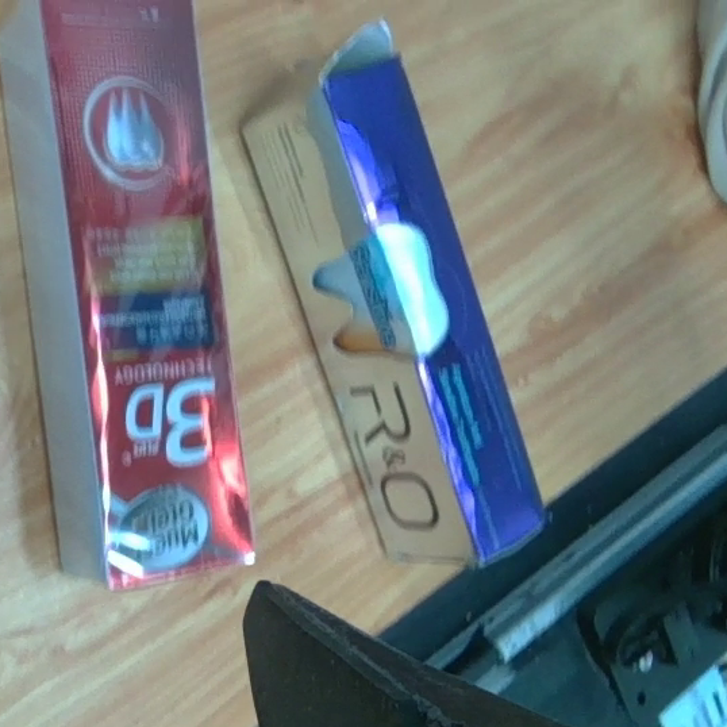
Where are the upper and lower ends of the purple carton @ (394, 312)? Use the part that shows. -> (320, 48) and (464, 567)
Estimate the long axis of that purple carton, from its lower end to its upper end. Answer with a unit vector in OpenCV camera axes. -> (-0.28, -0.94, -0.18)
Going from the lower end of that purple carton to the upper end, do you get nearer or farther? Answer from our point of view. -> Nearer
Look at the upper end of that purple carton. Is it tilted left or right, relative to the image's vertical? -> Left
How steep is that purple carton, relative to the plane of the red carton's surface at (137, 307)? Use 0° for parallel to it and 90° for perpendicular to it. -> 2 deg
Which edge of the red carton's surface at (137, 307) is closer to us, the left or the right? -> The left edge
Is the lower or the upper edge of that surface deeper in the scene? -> The upper edge
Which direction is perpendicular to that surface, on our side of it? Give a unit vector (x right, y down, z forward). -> (0.66, -0.09, -0.74)
